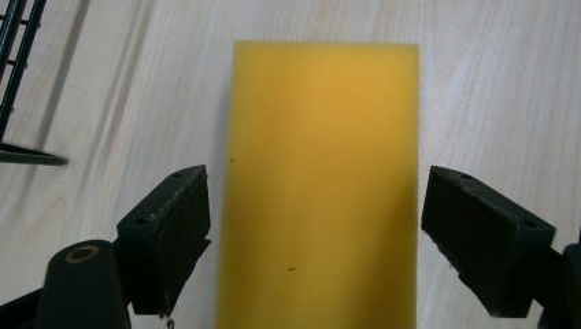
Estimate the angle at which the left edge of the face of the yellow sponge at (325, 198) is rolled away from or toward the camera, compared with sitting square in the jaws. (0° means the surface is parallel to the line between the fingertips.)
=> 2° away
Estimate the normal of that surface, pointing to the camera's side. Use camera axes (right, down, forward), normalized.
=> x=-0.04, y=-0.10, z=-0.99
